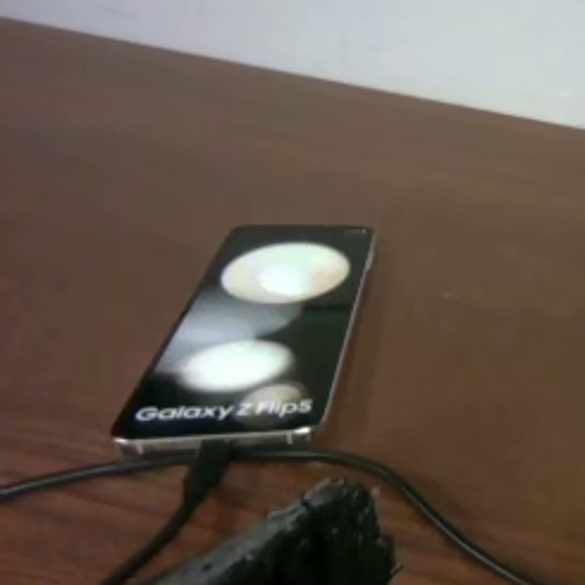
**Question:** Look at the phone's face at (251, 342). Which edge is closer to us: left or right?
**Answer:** The right edge

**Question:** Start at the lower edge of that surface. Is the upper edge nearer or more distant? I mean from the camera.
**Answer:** More distant

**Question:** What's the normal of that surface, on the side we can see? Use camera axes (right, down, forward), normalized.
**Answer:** (-0.11, -0.84, -0.53)

